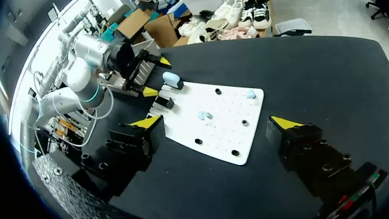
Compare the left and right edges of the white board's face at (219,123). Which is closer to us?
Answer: The right edge.
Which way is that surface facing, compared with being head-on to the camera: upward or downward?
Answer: Upward.
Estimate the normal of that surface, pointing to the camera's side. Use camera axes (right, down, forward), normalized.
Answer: (-0.49, -0.41, -0.77)
